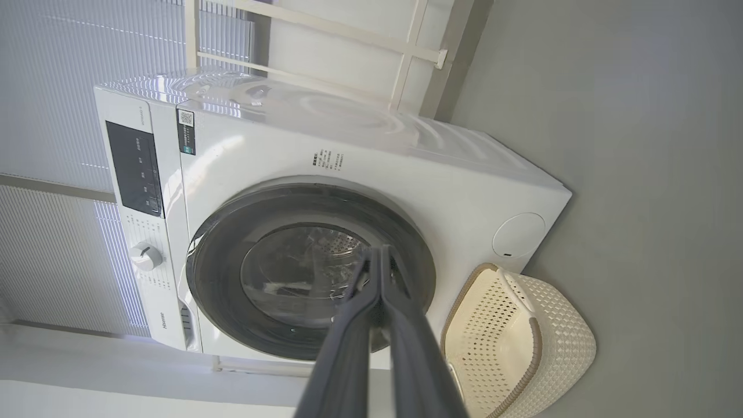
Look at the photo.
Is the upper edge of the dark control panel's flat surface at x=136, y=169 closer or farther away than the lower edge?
Closer.
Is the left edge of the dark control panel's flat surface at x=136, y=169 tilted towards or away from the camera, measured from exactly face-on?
Away from the camera.
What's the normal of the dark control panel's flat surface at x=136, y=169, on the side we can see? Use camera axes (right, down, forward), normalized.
x=-0.10, y=0.45, z=-0.89
